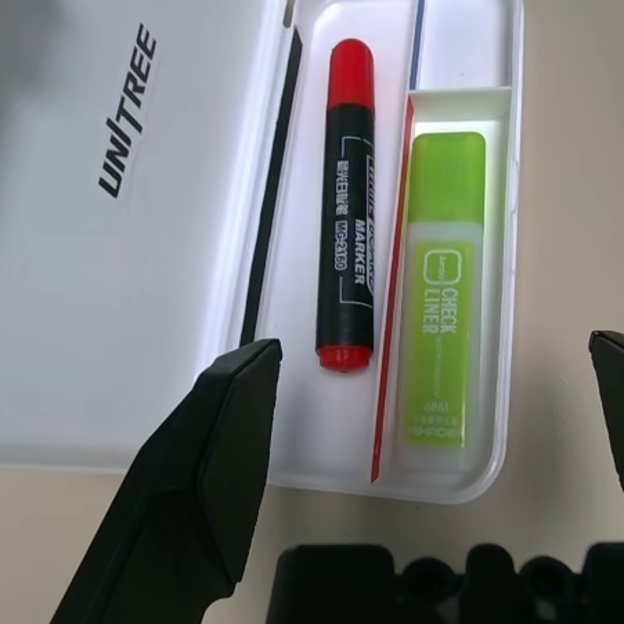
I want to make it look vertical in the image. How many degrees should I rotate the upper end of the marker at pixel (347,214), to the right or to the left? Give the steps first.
Ends: upper (351,39); lower (343,371)
Result: Turn it left by 1°.

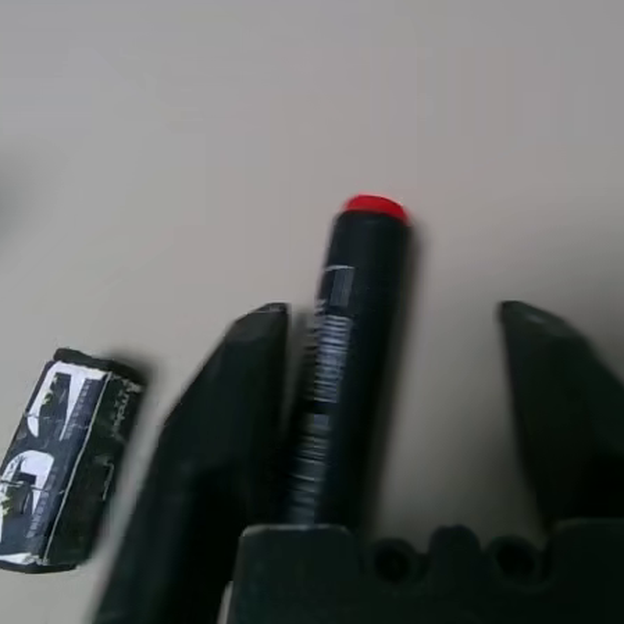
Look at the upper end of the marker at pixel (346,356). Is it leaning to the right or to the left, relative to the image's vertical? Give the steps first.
Ends: upper (376,196); lower (314,527)
Result: Right.

